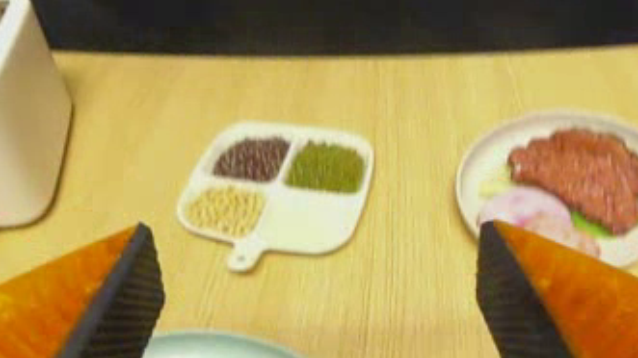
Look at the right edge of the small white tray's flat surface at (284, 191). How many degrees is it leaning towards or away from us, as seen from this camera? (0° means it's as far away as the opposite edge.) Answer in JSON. {"direction": "towards", "degrees": 7}
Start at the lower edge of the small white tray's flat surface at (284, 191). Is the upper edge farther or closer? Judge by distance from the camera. Farther
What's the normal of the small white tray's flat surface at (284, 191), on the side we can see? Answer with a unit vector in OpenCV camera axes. x=-0.06, y=-0.71, z=-0.70
